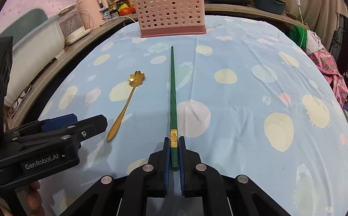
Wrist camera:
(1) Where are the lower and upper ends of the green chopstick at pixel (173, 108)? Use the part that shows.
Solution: (174, 171) and (172, 46)
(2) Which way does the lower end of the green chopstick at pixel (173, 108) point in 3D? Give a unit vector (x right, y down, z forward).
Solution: (0.02, 0.74, -0.67)
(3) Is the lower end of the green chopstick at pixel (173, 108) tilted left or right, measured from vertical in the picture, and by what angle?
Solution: 1 degree right.
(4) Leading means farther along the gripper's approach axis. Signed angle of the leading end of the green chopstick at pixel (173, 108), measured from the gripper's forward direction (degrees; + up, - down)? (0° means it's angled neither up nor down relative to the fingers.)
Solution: 33
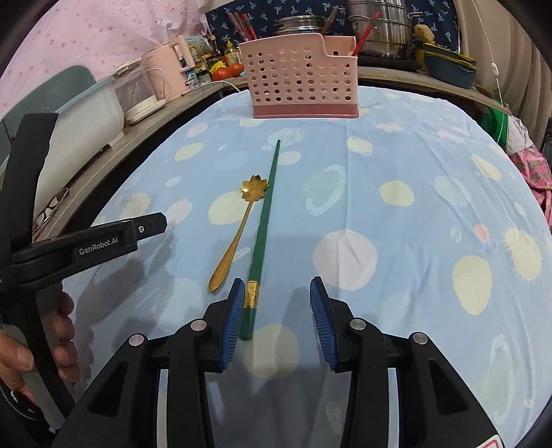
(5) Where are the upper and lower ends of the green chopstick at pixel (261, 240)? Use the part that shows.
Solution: (279, 140) and (245, 340)
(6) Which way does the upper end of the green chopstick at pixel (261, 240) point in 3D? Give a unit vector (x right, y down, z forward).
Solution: (0.09, -0.74, 0.67)
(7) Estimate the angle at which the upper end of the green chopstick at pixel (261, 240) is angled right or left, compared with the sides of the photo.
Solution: 10 degrees right.
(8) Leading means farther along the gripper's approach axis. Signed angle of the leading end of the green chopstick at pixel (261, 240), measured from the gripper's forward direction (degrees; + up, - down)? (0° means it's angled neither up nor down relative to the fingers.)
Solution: 35
